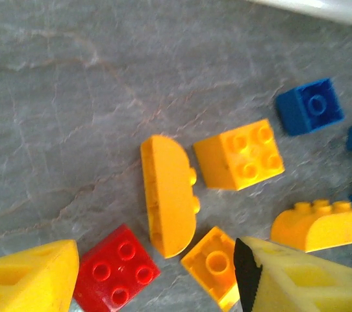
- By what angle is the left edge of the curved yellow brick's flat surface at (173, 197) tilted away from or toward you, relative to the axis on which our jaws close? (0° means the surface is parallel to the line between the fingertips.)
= 16 degrees toward
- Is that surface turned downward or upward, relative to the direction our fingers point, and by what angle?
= 32 degrees up
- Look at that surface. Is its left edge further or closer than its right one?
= closer
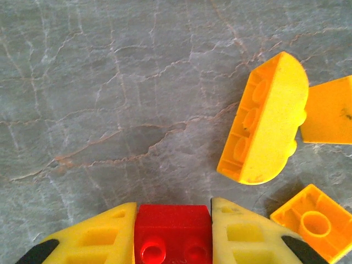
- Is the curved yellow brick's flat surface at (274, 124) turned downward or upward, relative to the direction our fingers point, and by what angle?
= 27 degrees up
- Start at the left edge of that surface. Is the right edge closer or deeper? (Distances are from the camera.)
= deeper
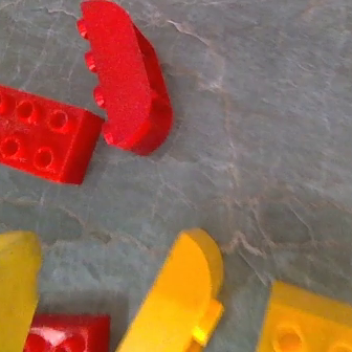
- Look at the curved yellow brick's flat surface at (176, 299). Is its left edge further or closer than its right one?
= further
